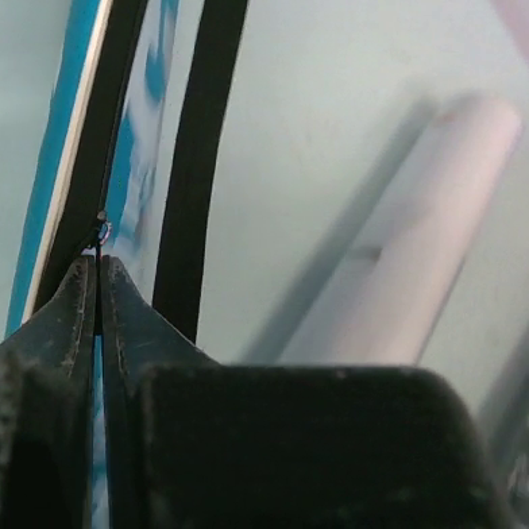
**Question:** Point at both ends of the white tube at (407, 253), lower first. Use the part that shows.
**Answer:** (328, 393) and (493, 98)

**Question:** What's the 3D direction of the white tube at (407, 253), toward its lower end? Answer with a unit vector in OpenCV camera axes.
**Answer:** (-0.48, 0.66, -0.58)

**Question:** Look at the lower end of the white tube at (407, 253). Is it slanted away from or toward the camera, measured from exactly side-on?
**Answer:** toward

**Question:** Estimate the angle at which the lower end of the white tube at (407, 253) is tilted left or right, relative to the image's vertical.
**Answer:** left by 29 deg

